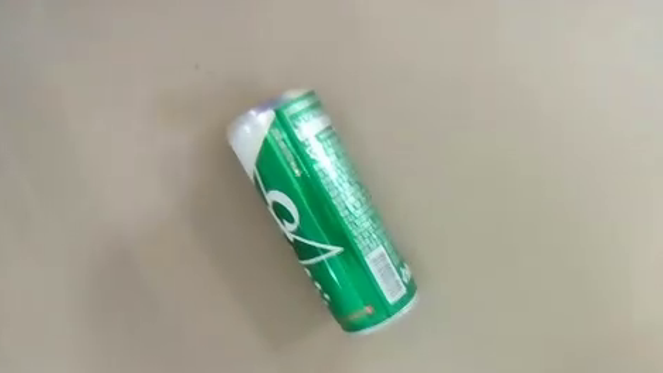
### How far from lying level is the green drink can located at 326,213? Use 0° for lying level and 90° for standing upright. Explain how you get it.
Ends: upper 267,101; lower 384,326
Axis, lower to upper (right, down, forward): x=-0.45, y=-0.89, z=-0.07
Up: x=0.22, y=0.00, z=-0.98
Result: 2°.

